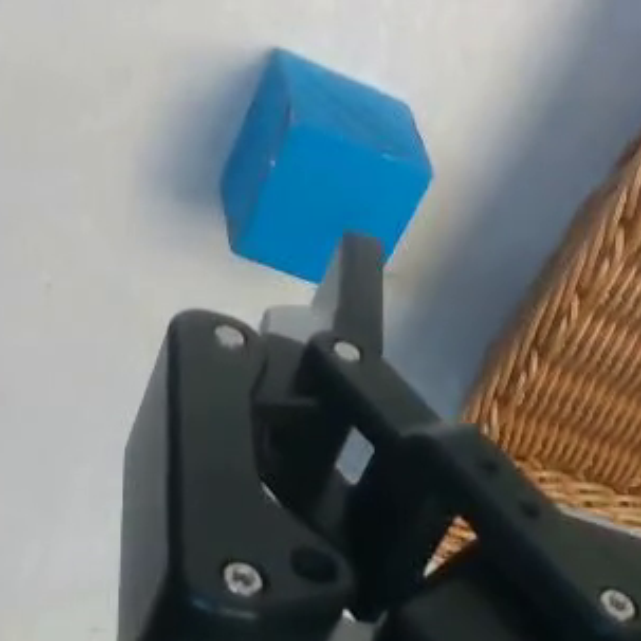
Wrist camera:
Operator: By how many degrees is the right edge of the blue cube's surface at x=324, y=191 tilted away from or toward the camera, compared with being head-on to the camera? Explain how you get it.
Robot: Normal (right, down, forward): (0.11, 0.55, -0.83)
Result: away by 7 degrees
